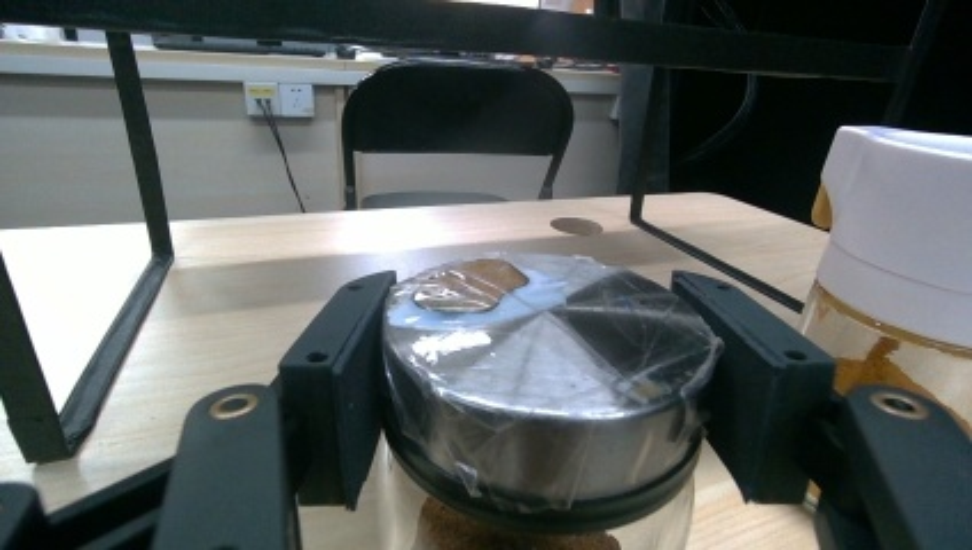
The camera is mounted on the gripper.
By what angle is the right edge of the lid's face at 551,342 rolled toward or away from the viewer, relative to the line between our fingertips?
2° away from the viewer.
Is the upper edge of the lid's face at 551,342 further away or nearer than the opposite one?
Further away.
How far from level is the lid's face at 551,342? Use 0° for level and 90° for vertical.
2°.
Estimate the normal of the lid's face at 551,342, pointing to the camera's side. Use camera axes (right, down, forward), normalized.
[0.03, -0.91, -0.42]
